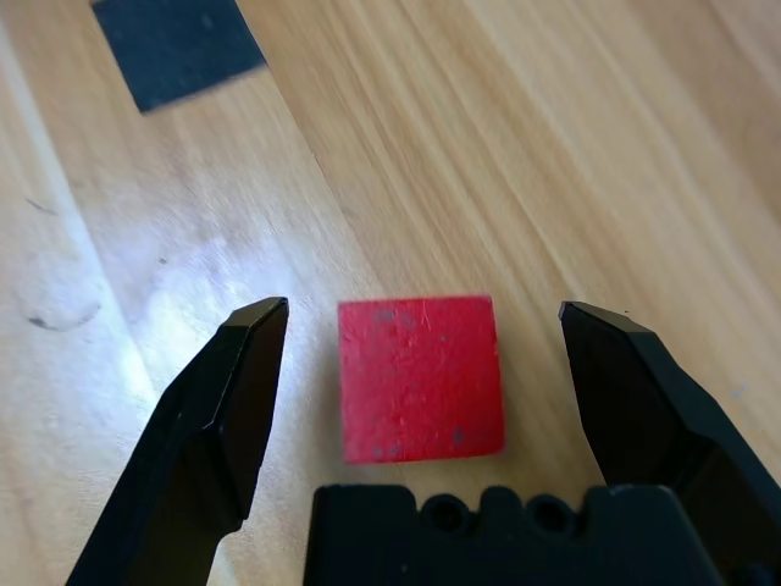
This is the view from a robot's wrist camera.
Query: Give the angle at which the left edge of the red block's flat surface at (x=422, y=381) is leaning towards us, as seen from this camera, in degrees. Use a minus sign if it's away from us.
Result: 6
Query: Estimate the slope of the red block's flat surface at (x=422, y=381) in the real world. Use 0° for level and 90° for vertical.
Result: 1 degree
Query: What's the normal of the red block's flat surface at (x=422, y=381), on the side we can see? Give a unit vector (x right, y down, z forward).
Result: (0.05, -0.22, -0.97)
